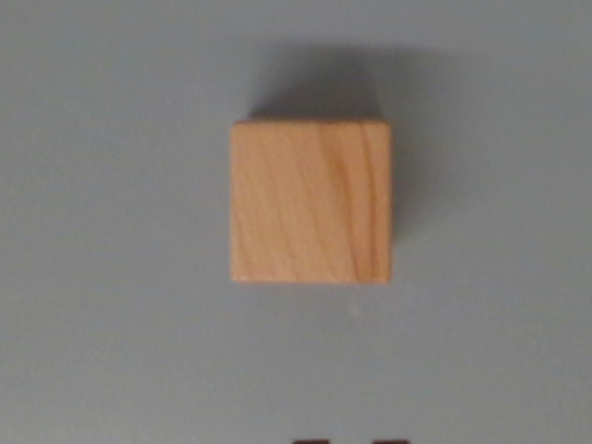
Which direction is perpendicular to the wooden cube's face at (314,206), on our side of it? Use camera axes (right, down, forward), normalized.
[-0.04, 0.13, -0.99]
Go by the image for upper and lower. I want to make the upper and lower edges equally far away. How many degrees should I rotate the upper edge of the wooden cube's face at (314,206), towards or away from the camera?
turn it away from the camera by 6 degrees
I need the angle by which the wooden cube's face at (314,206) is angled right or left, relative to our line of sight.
left by 1 degree
